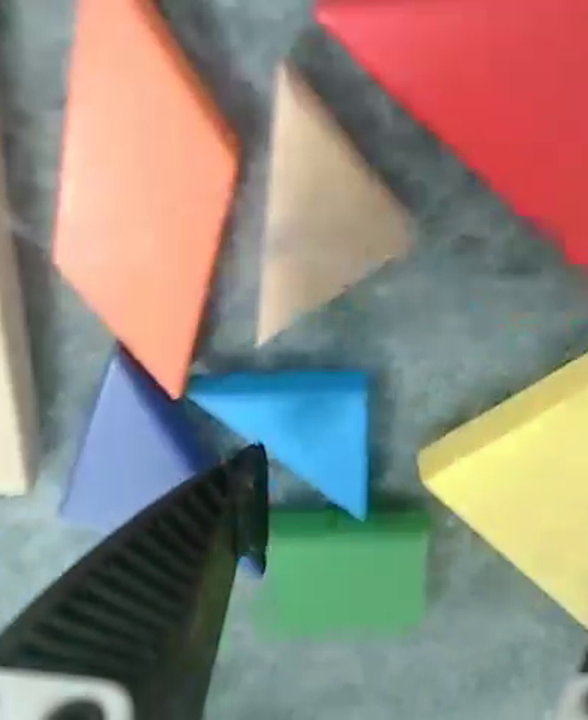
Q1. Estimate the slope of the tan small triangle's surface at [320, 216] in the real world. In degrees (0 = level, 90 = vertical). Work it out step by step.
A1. Normal (right, down, forward): [-0.10, 0.59, -0.80]
Up: [-0.09, 0.57, -0.82]
Result: 2 degrees

